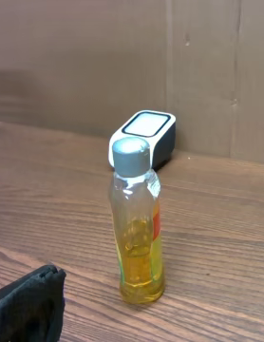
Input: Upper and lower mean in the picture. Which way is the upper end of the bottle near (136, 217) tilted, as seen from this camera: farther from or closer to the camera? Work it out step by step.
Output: Ends: upper (128, 137); lower (144, 302)
Axis, lower to upper (right, down, forward): x=-0.09, y=-0.94, z=-0.33
Result: closer
